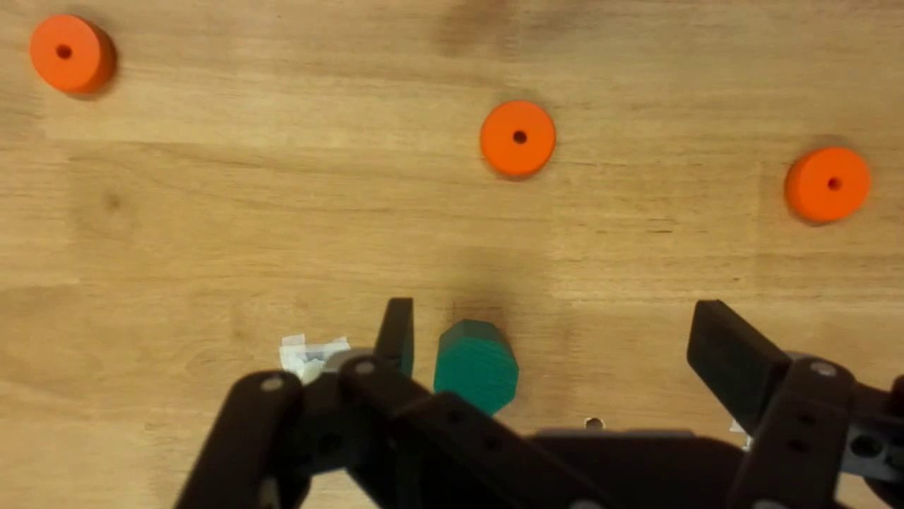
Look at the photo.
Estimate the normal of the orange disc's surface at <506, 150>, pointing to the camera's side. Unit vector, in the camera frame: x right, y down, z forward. (-0.02, 0.06, -1.00)
